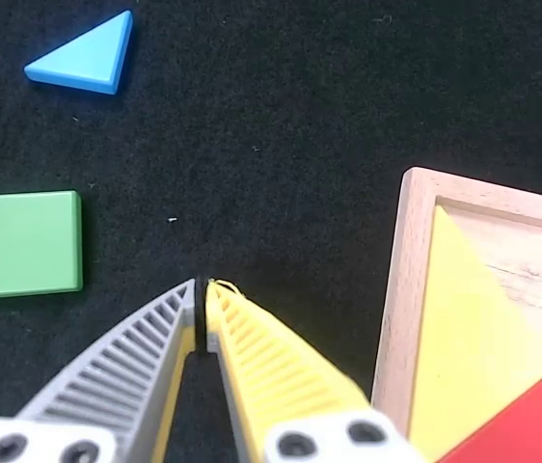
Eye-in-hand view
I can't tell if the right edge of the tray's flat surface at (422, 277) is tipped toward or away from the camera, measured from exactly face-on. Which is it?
Away.

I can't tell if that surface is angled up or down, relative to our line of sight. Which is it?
Up.

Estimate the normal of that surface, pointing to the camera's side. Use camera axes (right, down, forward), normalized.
x=0.14, y=-0.24, z=-0.96

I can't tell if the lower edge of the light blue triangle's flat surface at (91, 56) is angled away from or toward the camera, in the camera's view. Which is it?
Toward.

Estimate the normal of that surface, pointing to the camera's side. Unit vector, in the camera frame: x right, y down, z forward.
x=0.17, y=-0.26, z=-0.95

